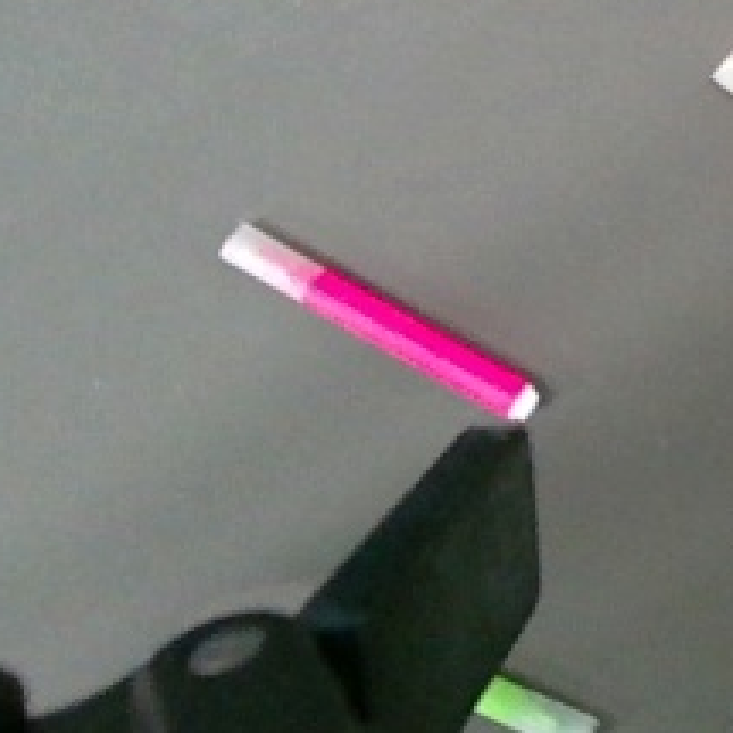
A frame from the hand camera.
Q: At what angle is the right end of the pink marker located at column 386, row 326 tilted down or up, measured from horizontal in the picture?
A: 29° down
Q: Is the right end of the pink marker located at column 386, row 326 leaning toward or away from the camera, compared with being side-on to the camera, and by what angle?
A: 12° toward
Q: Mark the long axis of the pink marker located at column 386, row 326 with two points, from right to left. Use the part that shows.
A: column 536, row 408 and column 228, row 238
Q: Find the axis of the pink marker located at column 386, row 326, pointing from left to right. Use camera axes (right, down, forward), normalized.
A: (0.83, 0.52, -0.20)
